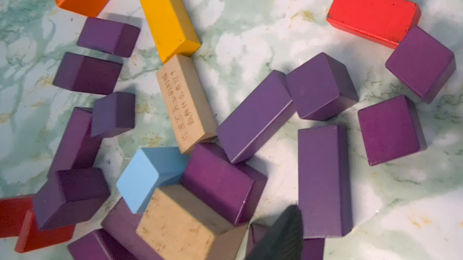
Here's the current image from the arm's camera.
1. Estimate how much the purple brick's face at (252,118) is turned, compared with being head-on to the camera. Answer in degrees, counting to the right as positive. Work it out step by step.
Normal (right, down, forward): (-0.67, -0.06, -0.74)
Result: -39
